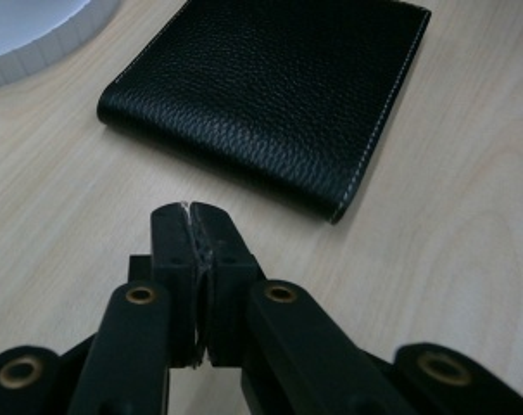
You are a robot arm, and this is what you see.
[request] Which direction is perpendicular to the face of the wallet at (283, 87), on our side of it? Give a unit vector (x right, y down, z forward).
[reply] [0.17, -0.45, -0.88]
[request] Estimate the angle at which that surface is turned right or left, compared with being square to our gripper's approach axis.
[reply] 6° left
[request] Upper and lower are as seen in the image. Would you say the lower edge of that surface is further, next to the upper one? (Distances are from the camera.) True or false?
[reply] false
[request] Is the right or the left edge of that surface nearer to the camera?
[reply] the left edge
